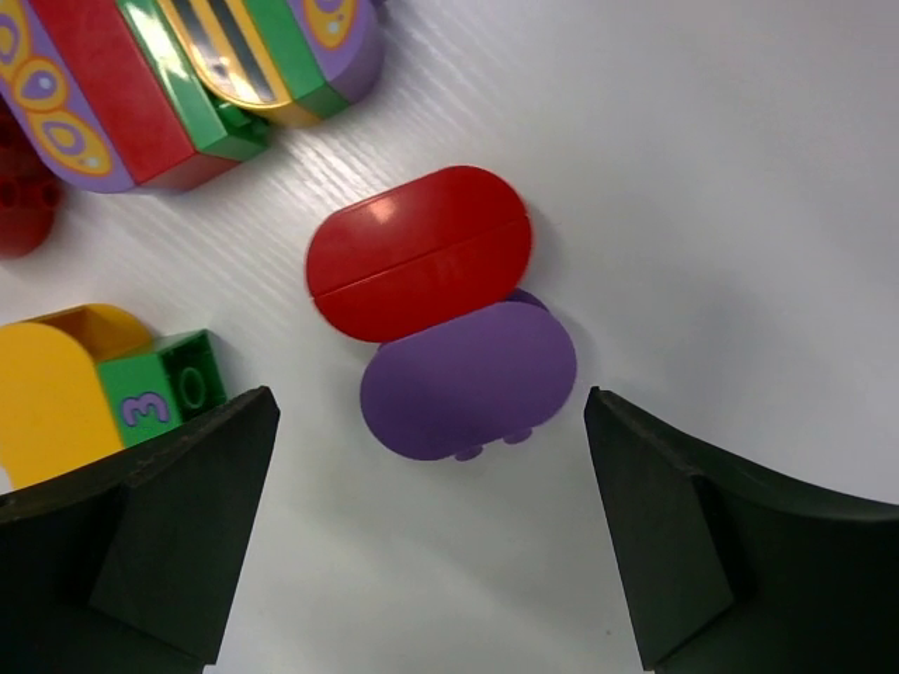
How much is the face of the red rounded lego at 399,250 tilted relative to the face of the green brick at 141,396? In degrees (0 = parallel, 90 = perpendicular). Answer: 4 degrees.
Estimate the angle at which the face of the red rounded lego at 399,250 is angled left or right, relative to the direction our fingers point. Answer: Left by 1 degree.
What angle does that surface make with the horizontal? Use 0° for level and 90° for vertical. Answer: 2 degrees.
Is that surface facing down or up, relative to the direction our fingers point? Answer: Up.
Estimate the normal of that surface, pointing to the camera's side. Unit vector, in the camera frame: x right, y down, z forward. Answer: (-0.02, 0.27, -0.96)
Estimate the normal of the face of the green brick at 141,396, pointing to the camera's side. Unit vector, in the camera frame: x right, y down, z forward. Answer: (-0.01, 0.20, -0.98)
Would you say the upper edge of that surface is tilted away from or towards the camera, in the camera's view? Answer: Towards.
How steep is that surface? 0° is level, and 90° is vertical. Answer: 2 degrees.
